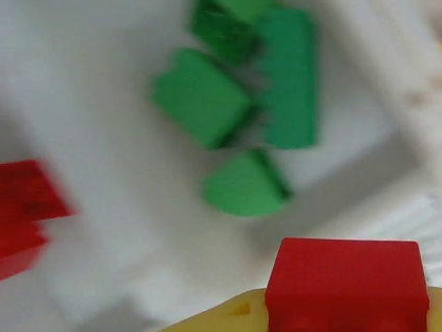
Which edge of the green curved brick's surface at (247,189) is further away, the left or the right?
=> Left
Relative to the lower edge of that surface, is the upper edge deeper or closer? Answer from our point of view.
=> Closer
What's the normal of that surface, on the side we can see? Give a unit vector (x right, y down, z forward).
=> x=-0.34, y=0.15, z=-0.93
